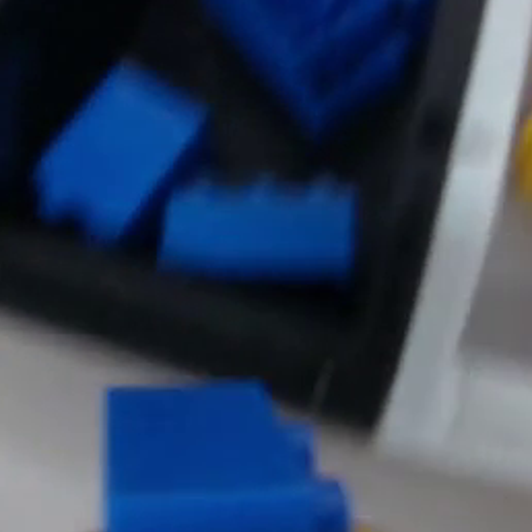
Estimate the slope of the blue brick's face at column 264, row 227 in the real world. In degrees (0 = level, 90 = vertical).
2 degrees
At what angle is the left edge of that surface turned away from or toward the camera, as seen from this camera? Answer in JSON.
{"direction": "away", "degrees": 8}
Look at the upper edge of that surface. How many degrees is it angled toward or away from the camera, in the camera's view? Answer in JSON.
{"direction": "away", "degrees": 19}
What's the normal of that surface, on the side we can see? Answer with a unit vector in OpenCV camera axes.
[-0.12, -0.29, -0.95]
